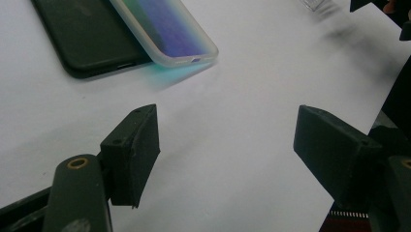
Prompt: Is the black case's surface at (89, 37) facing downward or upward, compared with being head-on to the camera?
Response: Up.

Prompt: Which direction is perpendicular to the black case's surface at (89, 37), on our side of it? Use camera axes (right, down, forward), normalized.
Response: (0.35, -0.41, -0.84)

